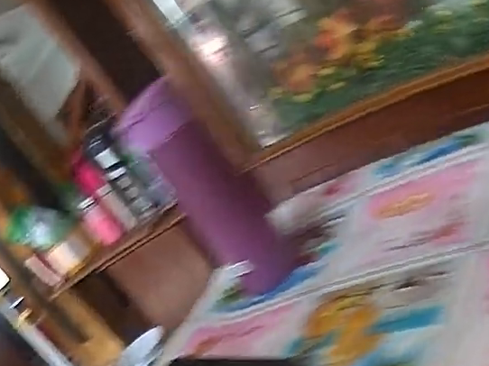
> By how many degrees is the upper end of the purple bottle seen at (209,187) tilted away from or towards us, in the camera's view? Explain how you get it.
Ends: upper (137,94); lower (280,282)
Axis, lower to upper (right, down, forward): x=-0.57, y=-0.81, z=-0.16
Result: 8° towards
